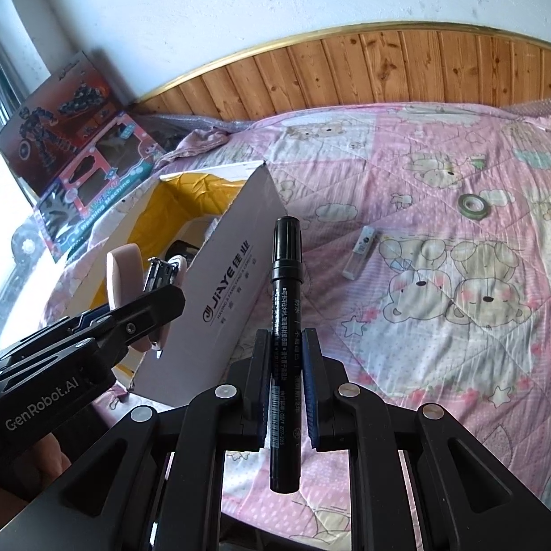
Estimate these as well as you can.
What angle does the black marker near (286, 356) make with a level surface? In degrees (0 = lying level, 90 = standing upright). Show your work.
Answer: Ends: lower (285, 493); upper (287, 216)
Axis, upper to lower (right, down, forward): x=-0.02, y=0.93, z=-0.36
Up: x=-0.34, y=-0.56, z=-0.75
Result: 14 degrees
